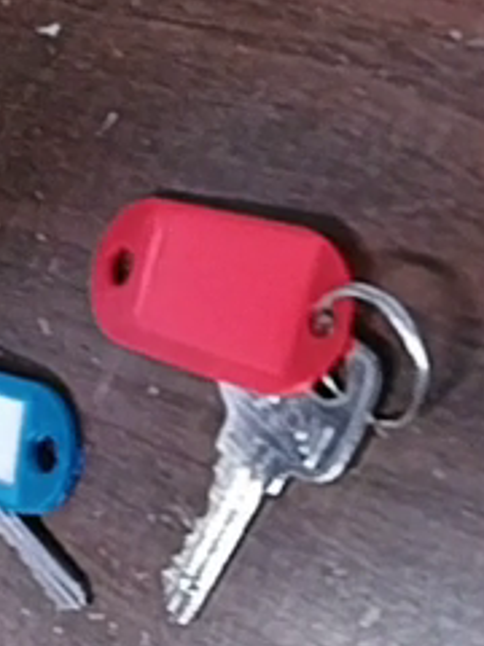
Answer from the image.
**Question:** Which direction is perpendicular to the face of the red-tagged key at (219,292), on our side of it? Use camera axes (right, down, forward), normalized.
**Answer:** [-0.65, -0.08, -0.75]

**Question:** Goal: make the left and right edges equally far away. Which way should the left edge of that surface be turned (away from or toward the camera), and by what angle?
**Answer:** turn it toward the camera by 42°

